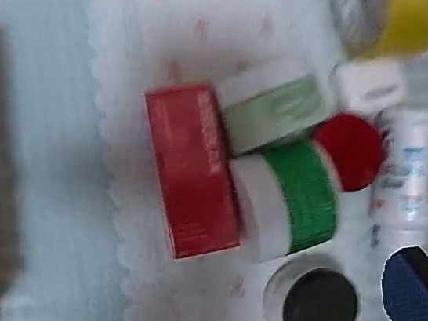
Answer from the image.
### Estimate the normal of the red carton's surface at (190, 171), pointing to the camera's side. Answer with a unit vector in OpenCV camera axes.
x=0.08, y=0.00, z=-1.00

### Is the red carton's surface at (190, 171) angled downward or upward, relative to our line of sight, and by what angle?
1° downward

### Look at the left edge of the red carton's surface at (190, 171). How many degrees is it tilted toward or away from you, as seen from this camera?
2° toward me

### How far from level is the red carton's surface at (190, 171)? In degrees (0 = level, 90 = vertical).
9°

